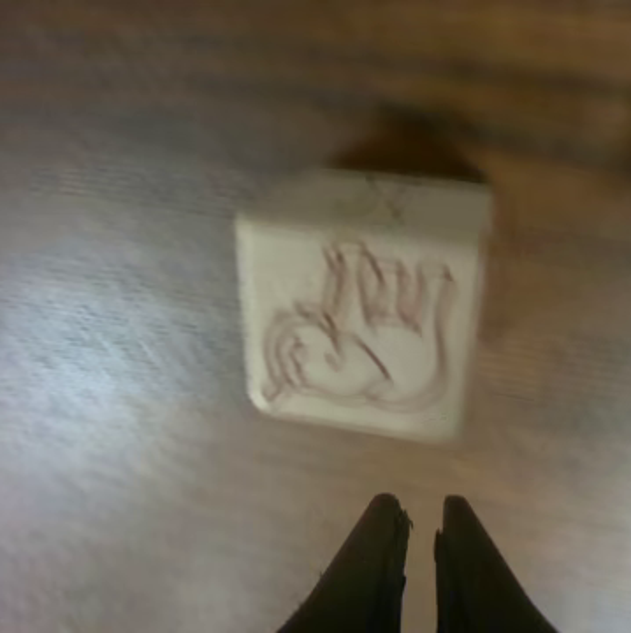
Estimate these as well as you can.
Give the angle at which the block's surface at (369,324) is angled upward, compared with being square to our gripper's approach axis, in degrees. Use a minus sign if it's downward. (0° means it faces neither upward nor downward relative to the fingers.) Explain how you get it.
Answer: Normal (right, down, forward): (-0.32, 0.41, -0.85)
Fingers: (0.17, -0.42, 0.89)
Result: 0
